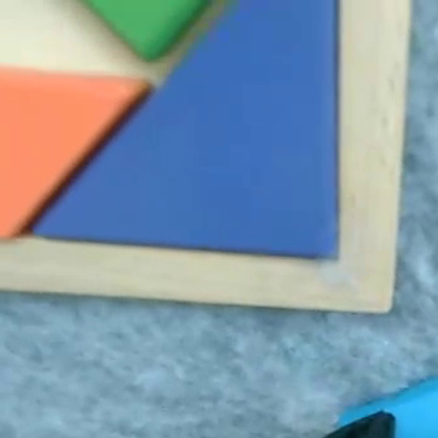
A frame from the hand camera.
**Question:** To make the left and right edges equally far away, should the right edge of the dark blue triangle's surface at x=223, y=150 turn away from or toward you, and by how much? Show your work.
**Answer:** Normal (right, down, forward): [-0.29, 0.36, -0.89]
Result: turn it away from me by 17°

